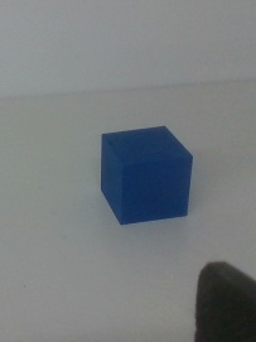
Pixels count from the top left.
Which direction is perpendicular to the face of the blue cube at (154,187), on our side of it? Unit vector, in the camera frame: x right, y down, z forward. x=0.30, y=0.53, z=-0.80
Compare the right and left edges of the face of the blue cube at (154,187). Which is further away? the right edge
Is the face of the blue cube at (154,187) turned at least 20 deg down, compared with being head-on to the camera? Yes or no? yes
